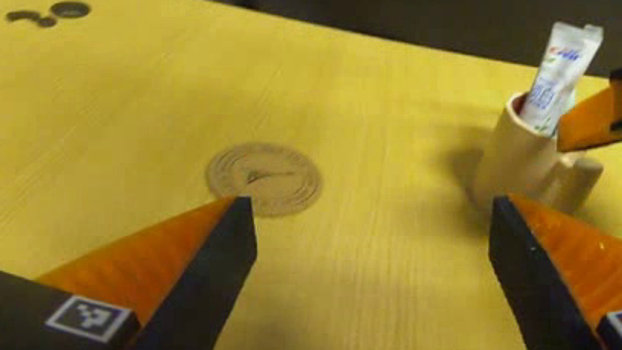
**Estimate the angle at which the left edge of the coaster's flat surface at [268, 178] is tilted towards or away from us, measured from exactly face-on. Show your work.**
Normal (right, down, forward): x=0.13, y=-0.70, z=-0.70
Result: 7° towards

